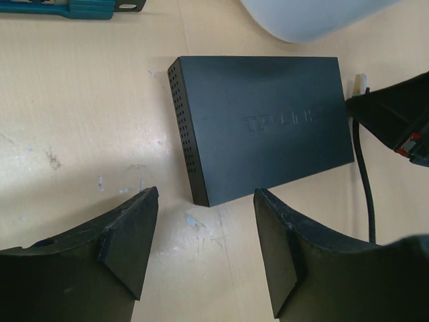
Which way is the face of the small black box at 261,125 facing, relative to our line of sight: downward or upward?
up
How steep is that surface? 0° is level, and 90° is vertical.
1 degree
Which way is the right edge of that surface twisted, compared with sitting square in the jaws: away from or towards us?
away
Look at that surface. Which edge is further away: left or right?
right
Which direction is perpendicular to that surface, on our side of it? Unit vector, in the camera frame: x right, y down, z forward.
x=0.47, y=-0.07, z=-0.88
